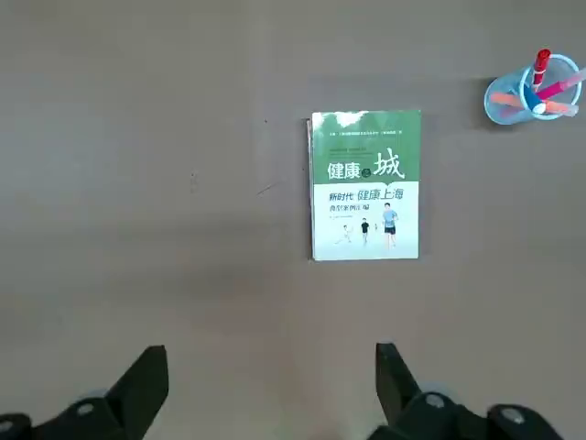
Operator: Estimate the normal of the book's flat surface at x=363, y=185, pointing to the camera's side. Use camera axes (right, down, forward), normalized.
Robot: (0.01, 0.16, -0.99)
